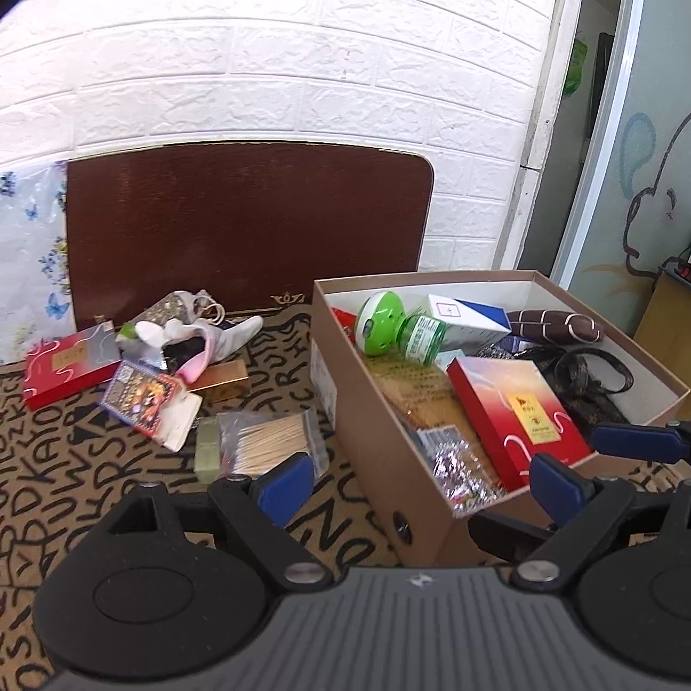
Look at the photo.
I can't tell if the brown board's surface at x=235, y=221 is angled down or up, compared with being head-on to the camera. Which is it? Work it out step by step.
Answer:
Normal (right, down, forward): [0.33, 0.51, -0.79]
Result: down
